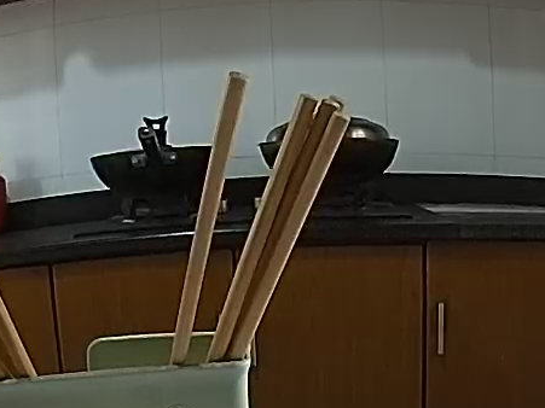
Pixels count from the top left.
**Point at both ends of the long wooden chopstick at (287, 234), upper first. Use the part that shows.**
(342, 110) and (234, 360)

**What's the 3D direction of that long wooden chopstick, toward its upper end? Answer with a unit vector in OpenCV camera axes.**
x=0.35, y=-0.88, z=-0.33

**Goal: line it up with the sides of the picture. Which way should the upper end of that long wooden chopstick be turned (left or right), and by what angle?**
turn it left by 23°

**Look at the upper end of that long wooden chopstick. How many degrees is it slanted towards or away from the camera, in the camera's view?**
towards by 22°

